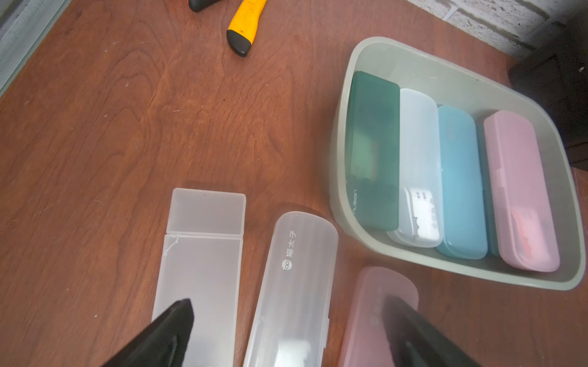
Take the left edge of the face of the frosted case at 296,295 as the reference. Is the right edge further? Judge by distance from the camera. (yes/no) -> Yes.
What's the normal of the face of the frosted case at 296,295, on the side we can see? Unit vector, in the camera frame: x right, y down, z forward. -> (0.23, -0.22, -0.95)
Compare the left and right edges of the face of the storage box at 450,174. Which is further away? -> Right.
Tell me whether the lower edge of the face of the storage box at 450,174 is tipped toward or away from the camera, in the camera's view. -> Toward.
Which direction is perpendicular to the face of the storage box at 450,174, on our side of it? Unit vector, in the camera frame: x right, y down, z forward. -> (0.29, -0.23, -0.93)
